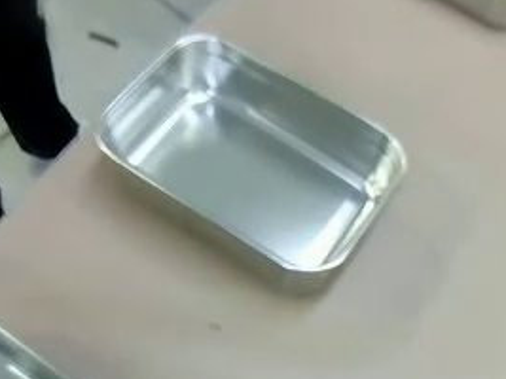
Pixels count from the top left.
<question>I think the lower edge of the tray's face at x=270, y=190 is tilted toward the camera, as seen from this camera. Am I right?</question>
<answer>Yep</answer>
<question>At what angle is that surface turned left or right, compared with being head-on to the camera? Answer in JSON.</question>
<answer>{"direction": "right", "degrees": 7}</answer>
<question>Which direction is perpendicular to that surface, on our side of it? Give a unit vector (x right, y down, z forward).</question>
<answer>(0.09, -0.53, -0.84)</answer>
